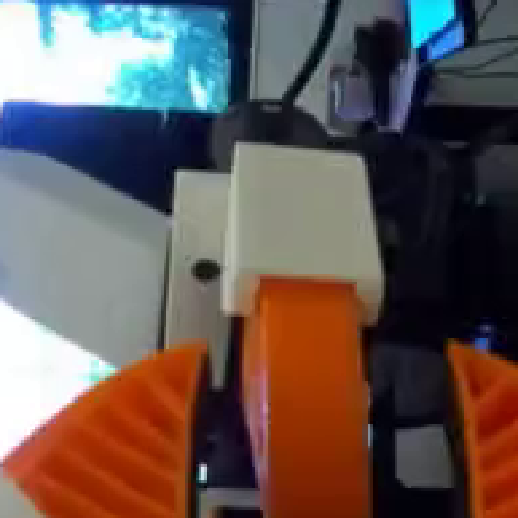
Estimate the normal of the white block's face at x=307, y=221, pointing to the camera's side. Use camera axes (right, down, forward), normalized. [0.03, -0.80, -0.60]
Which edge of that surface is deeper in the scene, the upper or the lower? the upper edge
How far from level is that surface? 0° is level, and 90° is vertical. 89 degrees
